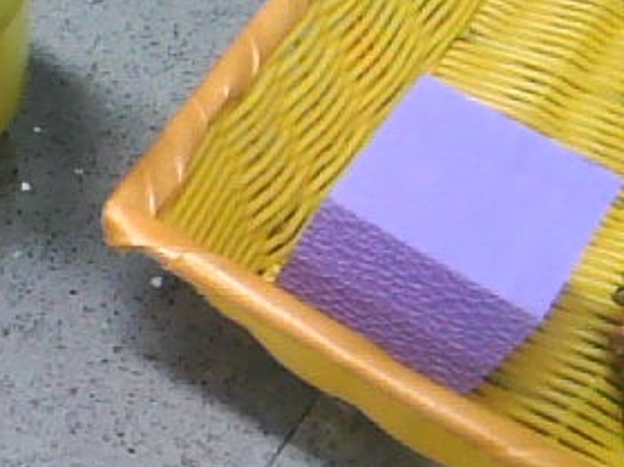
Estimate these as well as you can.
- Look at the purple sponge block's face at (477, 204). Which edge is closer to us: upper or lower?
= Lower.
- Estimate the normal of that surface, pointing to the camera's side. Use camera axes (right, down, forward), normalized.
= (0.33, -0.58, -0.74)
